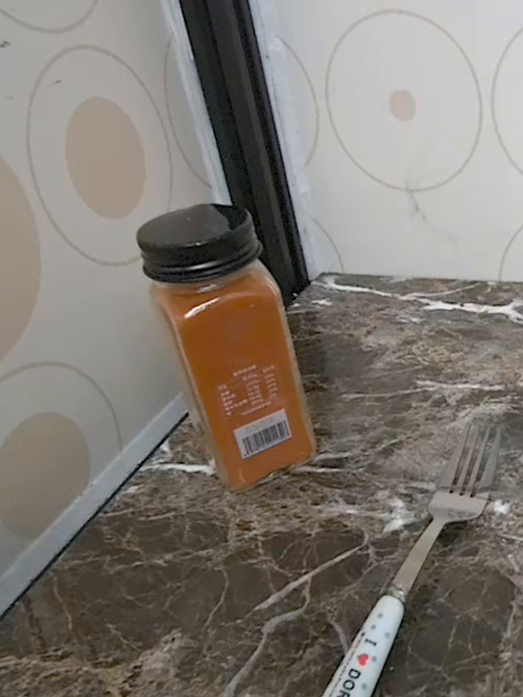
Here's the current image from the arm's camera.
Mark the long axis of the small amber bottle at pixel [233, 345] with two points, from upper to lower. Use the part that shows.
[190, 206] and [273, 476]
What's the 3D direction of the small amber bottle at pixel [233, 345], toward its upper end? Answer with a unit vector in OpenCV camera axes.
[-0.25, -0.88, -0.40]
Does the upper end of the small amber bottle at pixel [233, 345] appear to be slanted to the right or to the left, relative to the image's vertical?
To the left.
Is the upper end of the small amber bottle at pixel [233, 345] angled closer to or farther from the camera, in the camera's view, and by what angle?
Closer to the camera by 23°.
